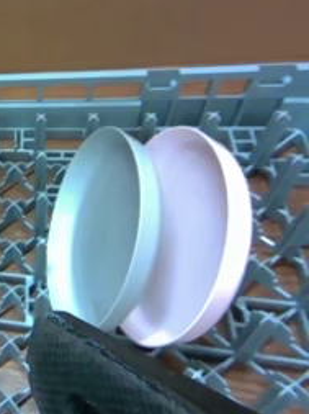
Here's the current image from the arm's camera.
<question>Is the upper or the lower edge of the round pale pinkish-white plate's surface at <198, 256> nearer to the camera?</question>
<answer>Lower.</answer>
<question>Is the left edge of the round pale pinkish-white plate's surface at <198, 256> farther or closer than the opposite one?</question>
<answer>Farther.</answer>
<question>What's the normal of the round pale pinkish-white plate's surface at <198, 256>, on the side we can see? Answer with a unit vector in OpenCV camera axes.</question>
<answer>x=-0.90, y=-0.24, z=-0.36</answer>
